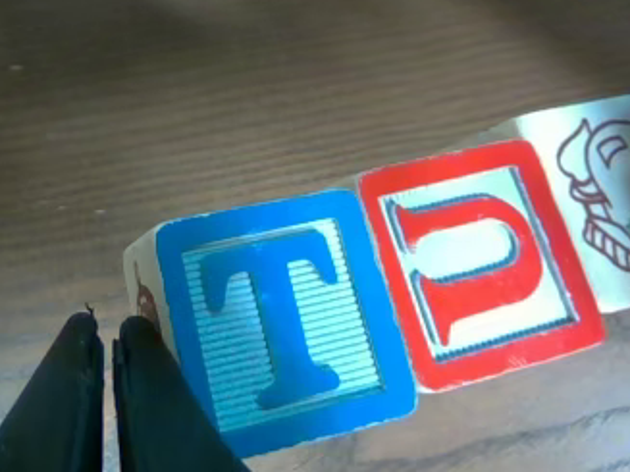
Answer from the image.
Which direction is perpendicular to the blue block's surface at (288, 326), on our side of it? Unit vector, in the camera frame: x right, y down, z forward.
(0.42, -0.09, -0.90)
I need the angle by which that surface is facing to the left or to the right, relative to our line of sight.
Right by 23 degrees
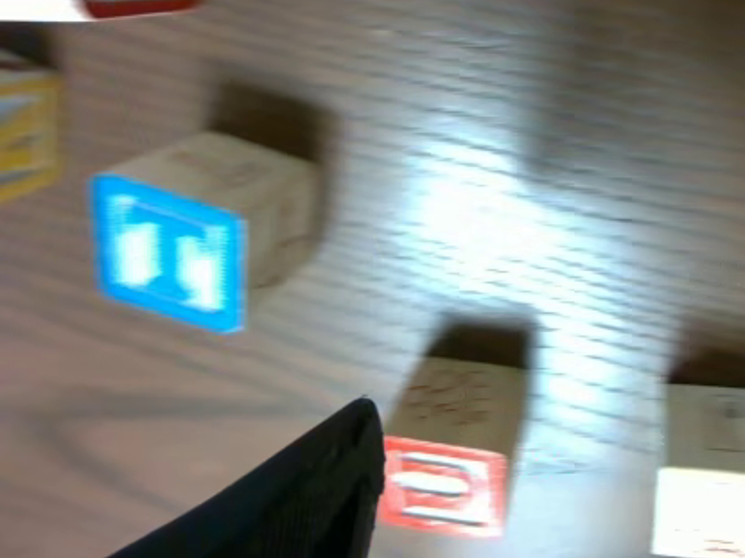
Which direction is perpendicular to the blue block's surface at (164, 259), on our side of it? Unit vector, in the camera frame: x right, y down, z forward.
(-0.41, 0.46, -0.79)
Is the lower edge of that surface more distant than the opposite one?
Yep
